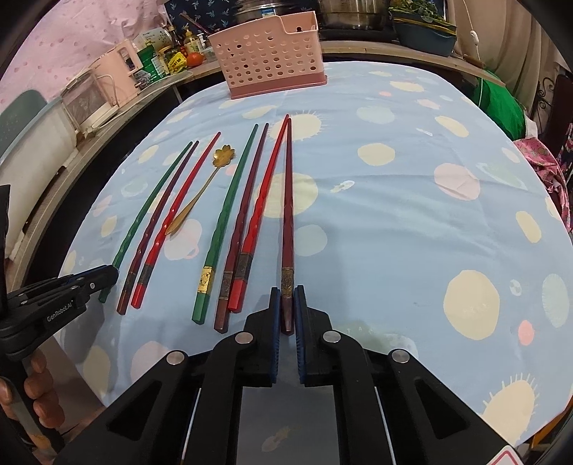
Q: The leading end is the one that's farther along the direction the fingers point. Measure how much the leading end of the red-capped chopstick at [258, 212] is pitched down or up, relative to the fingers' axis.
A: up by 43 degrees
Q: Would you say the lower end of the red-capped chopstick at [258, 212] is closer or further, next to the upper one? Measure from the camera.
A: closer
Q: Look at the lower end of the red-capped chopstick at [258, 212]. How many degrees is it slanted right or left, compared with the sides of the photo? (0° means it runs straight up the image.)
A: left by 15 degrees
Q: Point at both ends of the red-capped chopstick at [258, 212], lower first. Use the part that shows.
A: [233, 312] and [287, 114]
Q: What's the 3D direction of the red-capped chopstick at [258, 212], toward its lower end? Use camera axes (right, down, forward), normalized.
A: [-0.14, 0.82, -0.55]
